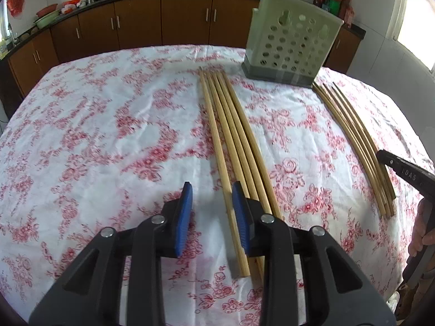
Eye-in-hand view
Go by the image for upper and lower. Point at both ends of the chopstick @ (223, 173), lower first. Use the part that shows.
(243, 277) and (201, 68)
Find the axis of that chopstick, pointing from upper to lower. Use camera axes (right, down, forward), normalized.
x=0.16, y=0.86, z=-0.49
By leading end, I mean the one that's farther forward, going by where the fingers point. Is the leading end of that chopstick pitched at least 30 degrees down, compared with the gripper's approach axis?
no
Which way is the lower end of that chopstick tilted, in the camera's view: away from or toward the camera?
toward
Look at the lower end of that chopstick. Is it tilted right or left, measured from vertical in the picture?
right
